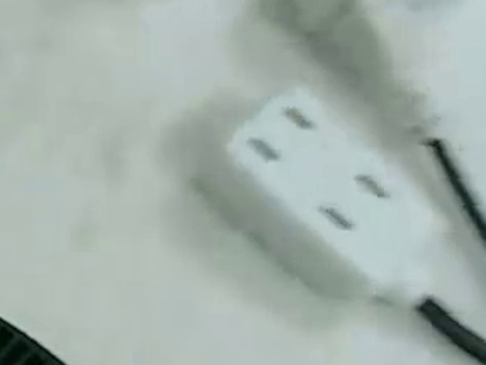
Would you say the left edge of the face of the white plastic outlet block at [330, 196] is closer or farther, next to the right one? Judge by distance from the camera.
Closer

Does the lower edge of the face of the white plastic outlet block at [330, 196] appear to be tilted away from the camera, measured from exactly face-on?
No

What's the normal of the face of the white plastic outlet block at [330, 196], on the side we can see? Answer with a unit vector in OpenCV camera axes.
(0.30, -0.37, -0.88)

